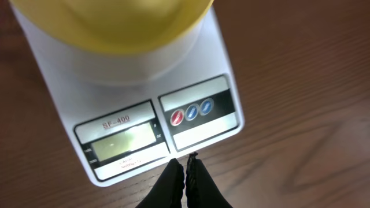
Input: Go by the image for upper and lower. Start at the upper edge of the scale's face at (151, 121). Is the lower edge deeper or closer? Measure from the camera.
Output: deeper
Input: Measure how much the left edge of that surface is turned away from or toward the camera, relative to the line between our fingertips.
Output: 14 deg toward the camera
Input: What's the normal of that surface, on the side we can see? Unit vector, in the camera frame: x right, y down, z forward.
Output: [0.23, 0.14, -0.96]
